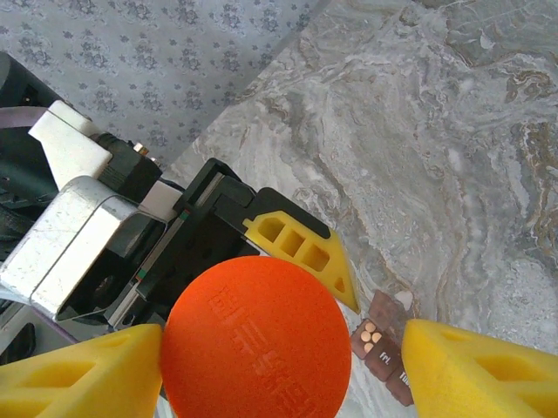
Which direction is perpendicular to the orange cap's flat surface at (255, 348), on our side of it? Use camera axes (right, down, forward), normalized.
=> (-0.04, -0.26, -0.96)
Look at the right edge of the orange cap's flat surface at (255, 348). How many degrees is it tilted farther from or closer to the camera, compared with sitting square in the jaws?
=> 2° closer
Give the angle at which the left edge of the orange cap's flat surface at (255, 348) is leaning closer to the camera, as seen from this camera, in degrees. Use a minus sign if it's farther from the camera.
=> -6
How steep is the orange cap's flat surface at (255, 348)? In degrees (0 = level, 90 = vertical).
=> 31°
